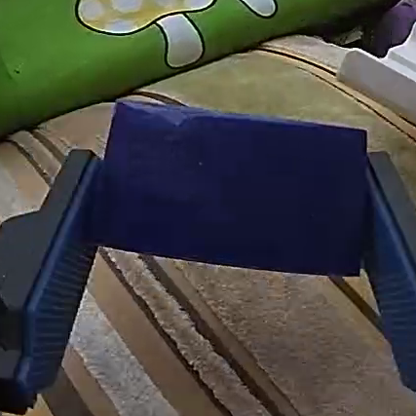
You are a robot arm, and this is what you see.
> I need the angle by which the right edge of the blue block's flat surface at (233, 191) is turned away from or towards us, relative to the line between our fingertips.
Towards by 2°.
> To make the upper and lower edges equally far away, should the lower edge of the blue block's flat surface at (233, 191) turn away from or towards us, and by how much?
Turn it towards us by 4°.
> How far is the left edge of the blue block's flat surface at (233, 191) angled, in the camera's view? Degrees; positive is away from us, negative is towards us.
1
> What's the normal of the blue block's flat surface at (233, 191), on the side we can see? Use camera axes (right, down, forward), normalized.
(-0.05, 0.09, -0.99)
